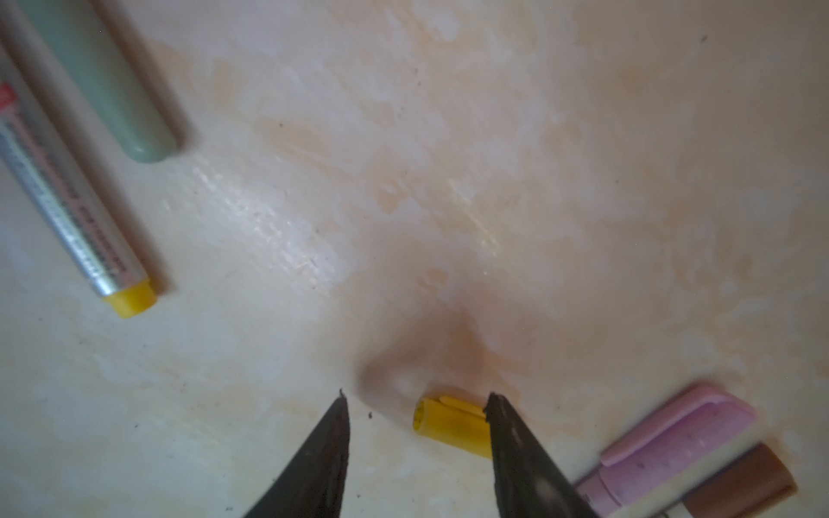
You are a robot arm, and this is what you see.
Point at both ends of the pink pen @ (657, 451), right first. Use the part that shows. (735, 394) and (585, 503)
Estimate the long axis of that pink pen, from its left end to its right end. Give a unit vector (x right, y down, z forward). x=0.65, y=-0.71, z=-0.27
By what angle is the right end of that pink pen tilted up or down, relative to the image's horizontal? up by 36 deg
